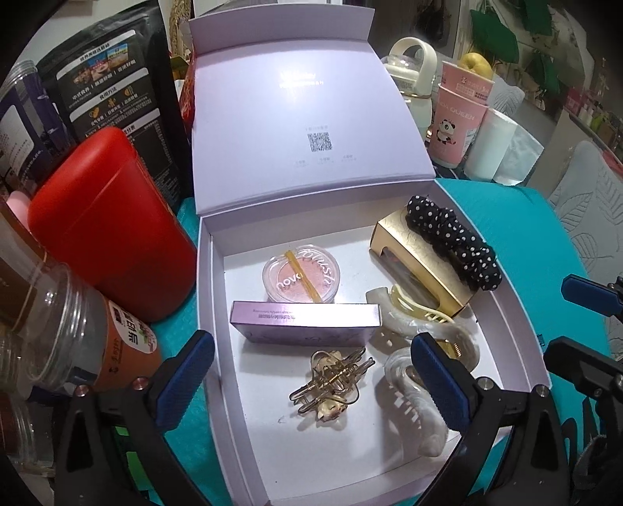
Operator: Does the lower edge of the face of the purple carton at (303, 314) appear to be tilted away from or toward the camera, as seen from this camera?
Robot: toward
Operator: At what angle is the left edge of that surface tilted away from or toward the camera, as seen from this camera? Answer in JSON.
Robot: {"direction": "away", "degrees": 2}
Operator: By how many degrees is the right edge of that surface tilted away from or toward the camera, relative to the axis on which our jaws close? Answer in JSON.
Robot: {"direction": "toward", "degrees": 1}
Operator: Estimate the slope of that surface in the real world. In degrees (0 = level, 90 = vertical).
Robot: 7 degrees
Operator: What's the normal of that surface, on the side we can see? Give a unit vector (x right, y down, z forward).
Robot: x=0.00, y=-0.47, z=-0.88
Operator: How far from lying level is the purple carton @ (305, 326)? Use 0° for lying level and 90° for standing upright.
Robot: 3 degrees
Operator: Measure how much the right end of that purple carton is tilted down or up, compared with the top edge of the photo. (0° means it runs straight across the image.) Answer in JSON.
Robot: {"direction": "down", "degrees": 3}
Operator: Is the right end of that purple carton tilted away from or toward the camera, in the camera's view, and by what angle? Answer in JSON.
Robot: {"direction": "away", "degrees": 1}
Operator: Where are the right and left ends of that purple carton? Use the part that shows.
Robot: (381, 328) and (229, 319)
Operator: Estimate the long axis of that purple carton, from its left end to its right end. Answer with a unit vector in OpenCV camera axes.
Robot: x=1.00, y=0.06, z=0.02
